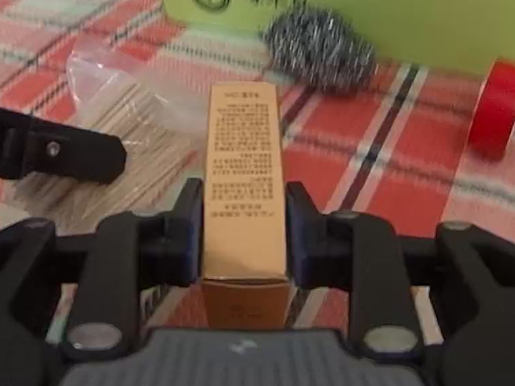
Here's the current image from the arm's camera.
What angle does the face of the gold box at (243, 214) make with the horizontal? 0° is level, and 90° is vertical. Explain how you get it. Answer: Normal (right, down, forward): x=-0.05, y=-0.62, z=-0.78
Up: x=-0.10, y=-0.66, z=-0.74
Result: 4 degrees
